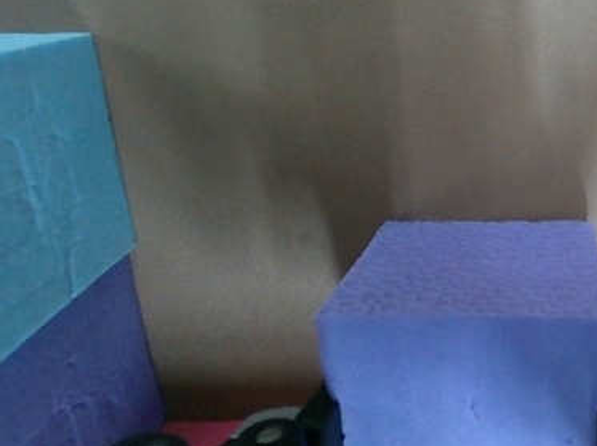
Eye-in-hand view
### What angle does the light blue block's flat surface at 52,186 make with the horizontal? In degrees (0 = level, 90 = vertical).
90 deg.

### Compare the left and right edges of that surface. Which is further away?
Right.

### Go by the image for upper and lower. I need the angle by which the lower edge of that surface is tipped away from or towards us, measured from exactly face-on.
3 deg towards.

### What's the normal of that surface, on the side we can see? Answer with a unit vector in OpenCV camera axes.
x=0.96, y=-0.02, z=-0.29

